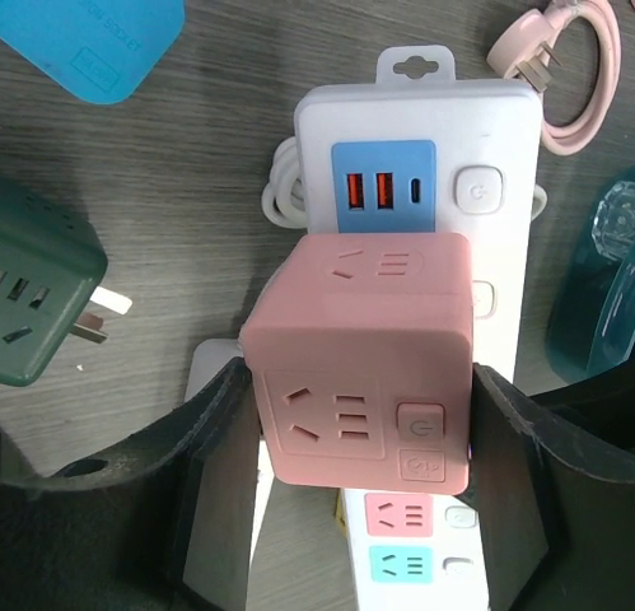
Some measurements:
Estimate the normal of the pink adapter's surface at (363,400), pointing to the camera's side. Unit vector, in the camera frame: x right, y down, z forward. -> [-0.23, 0.49, -0.84]
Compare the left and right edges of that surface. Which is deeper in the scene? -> the left edge
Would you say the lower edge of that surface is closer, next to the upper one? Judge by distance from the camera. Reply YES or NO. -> NO
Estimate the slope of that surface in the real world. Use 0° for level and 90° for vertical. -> 41°
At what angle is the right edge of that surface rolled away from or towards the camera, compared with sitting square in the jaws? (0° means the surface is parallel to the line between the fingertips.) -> towards the camera by 8°
